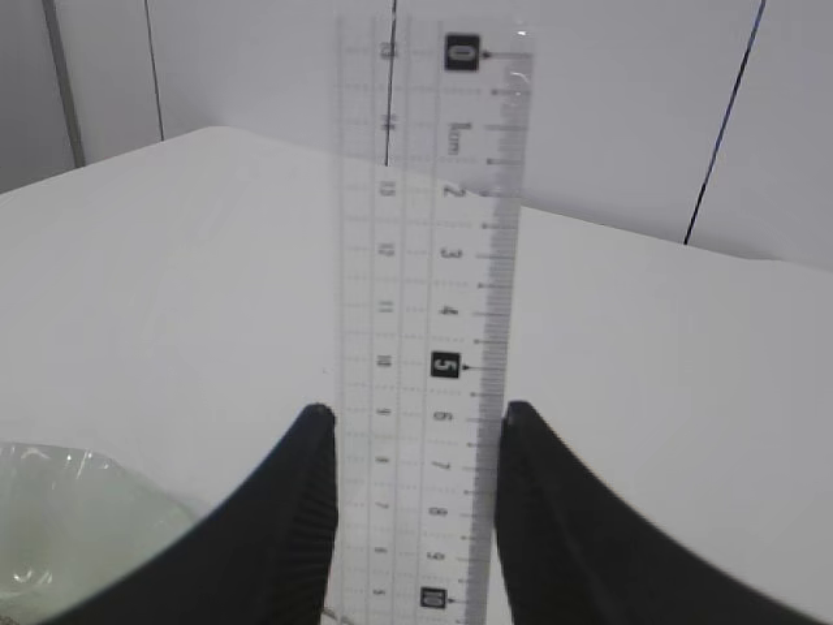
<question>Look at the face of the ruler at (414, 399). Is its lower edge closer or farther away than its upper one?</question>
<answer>farther away</answer>
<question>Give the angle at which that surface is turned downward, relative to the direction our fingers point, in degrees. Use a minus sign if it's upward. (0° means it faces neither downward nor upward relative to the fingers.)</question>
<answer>-8</answer>
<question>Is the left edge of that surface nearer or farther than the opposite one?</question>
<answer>farther</answer>
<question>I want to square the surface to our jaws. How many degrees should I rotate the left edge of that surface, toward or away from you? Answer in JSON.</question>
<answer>{"turn": "toward", "degrees": 9}</answer>
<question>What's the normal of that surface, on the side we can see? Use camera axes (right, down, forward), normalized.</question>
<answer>x=-0.14, y=0.32, z=-0.94</answer>
